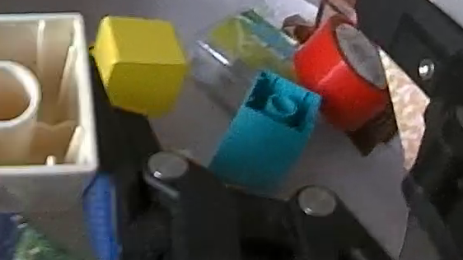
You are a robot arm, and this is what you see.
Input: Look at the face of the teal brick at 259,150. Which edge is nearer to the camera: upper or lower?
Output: Upper
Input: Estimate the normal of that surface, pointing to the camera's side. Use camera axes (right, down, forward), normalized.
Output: x=-0.26, y=0.56, z=-0.79
